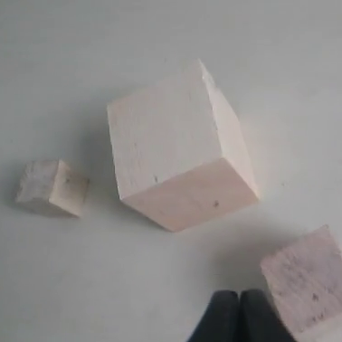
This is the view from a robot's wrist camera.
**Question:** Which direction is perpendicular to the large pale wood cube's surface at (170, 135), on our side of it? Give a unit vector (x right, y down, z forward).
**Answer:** (-0.46, -0.41, -0.78)

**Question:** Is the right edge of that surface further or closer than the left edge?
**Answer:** Closer

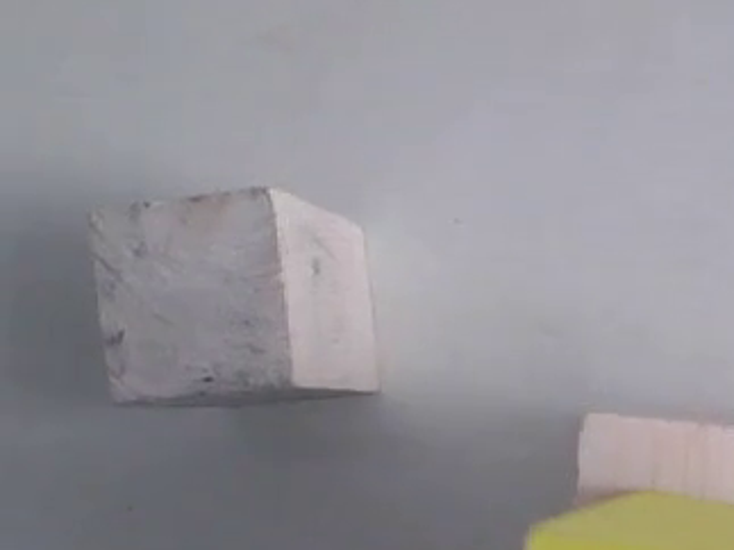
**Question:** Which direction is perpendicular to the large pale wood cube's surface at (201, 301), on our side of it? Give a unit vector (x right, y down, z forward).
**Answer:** (-0.42, -0.10, -0.90)

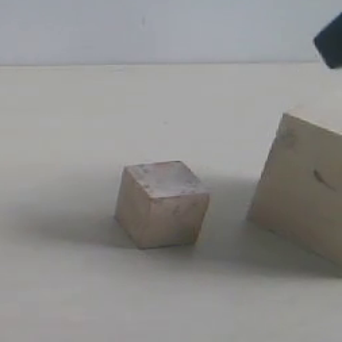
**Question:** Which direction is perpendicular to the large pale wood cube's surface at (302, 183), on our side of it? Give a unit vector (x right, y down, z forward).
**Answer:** (-0.69, 0.33, -0.64)

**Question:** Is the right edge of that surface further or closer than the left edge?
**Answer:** Closer

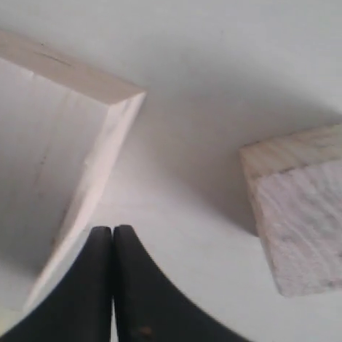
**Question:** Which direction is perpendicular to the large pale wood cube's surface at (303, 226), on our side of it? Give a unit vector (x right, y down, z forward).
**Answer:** (-0.12, 0.26, -0.96)

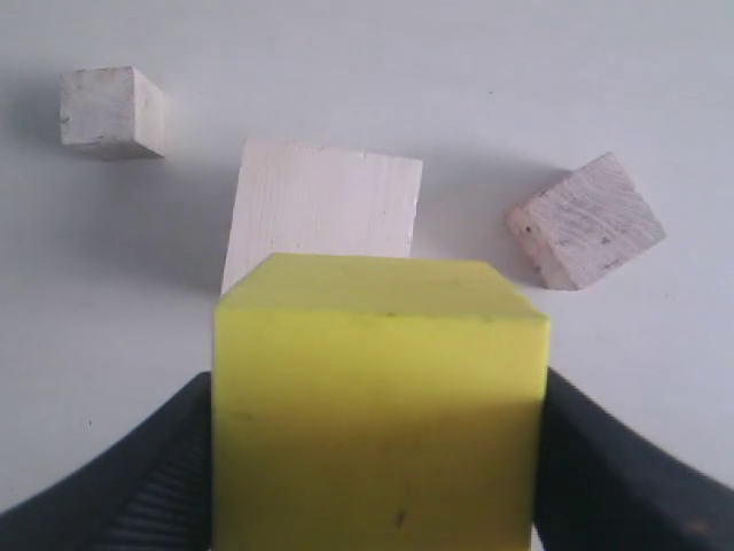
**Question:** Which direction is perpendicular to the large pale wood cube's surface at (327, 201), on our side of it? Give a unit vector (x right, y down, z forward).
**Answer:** (-0.04, -0.03, -1.00)

